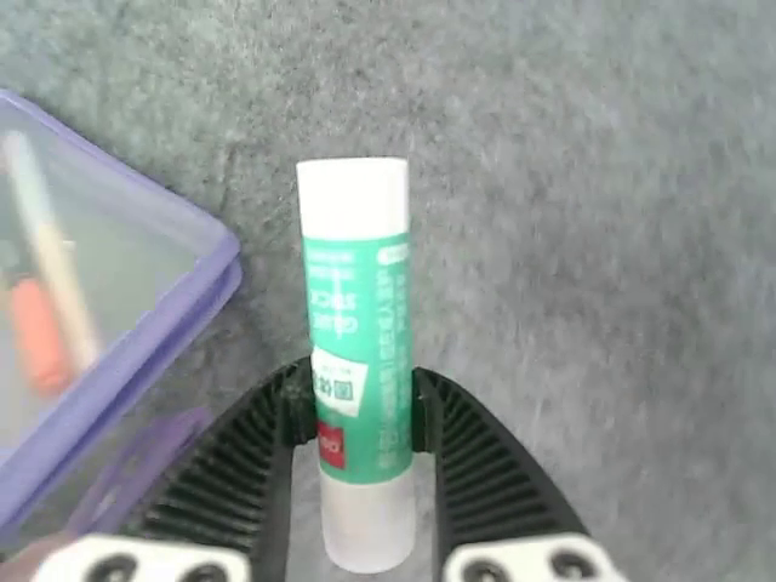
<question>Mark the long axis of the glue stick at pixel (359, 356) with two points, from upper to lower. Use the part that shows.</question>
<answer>(347, 159) and (372, 572)</answer>
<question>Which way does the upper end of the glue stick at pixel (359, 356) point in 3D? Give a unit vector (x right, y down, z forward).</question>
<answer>(-0.05, -0.97, -0.24)</answer>
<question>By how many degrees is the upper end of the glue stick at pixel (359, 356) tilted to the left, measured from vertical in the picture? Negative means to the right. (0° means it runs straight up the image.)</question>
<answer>3</answer>
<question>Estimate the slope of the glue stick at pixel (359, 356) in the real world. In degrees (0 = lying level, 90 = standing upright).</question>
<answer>12 degrees</answer>
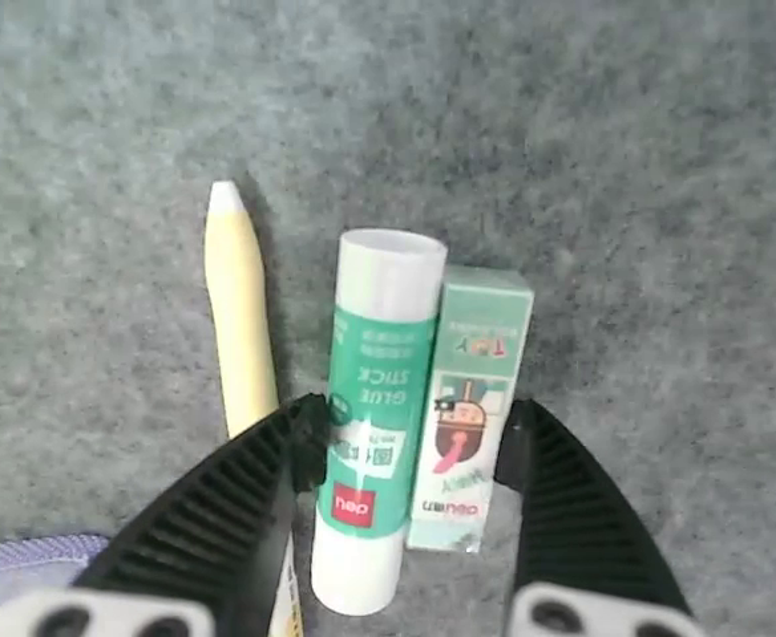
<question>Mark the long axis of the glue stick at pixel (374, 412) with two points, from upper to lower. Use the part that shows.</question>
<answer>(395, 230) and (351, 615)</answer>
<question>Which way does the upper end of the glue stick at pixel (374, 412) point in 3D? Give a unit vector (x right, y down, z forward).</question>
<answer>(0.11, -0.93, -0.34)</answer>
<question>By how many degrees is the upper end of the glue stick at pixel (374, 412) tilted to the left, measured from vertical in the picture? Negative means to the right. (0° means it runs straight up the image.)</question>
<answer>-6</answer>
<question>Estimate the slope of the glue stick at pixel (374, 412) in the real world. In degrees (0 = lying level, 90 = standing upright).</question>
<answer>1 degree</answer>
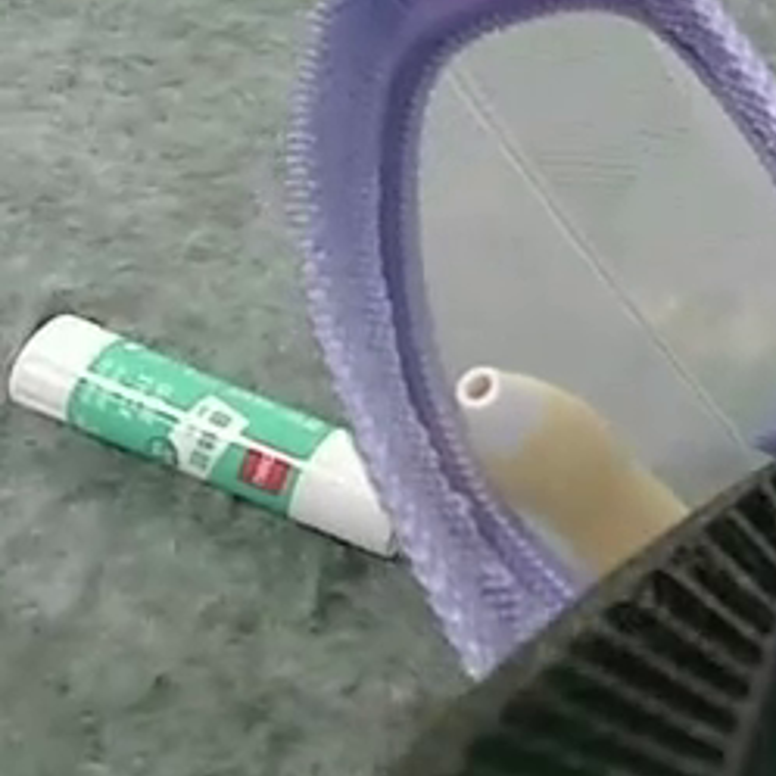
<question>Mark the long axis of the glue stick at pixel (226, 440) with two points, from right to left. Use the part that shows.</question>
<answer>(414, 525) and (22, 345)</answer>
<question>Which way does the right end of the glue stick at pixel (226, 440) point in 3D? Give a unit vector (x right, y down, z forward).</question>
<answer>(0.86, 0.45, -0.22)</answer>
